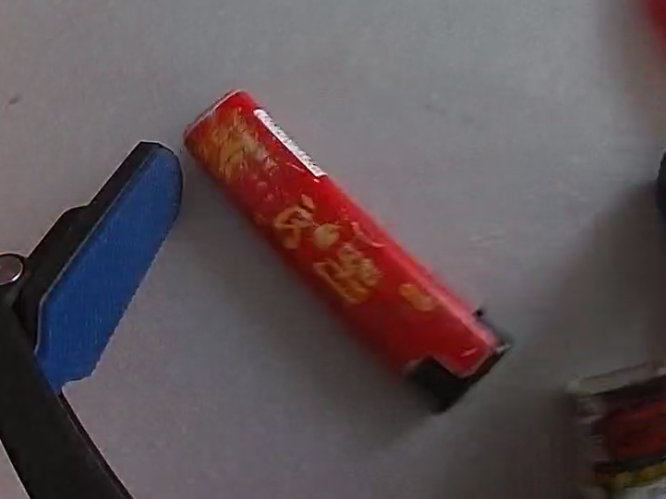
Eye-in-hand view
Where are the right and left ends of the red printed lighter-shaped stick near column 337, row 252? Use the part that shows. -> column 480, row 379 and column 206, row 111
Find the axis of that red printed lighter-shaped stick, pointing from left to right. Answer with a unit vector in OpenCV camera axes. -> [0.68, 0.70, -0.22]
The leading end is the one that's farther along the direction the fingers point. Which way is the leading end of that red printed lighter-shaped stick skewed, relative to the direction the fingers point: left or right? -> Left
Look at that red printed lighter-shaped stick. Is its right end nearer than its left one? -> Yes
